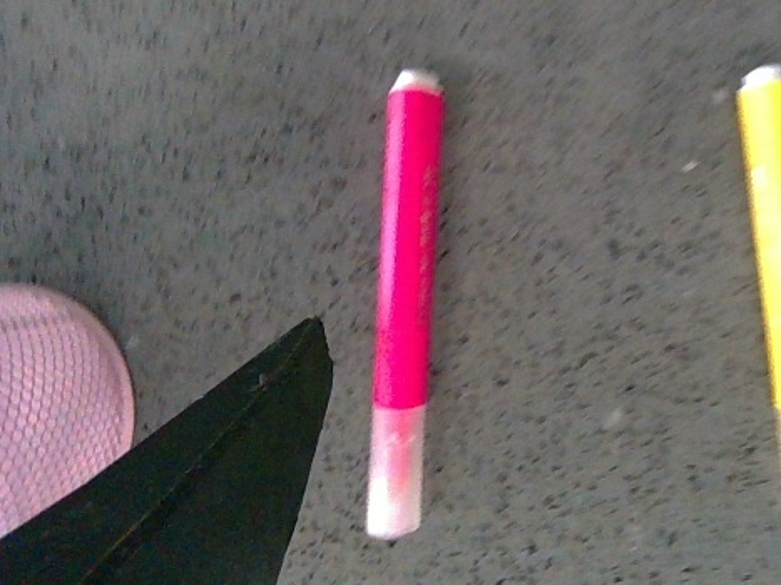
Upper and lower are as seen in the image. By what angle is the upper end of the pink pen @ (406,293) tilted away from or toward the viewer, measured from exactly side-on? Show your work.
Ends: upper (419,70); lower (392,539)
Axis, lower to upper (right, down, forward): x=0.04, y=-1.00, z=-0.07
Result: toward the viewer by 5°
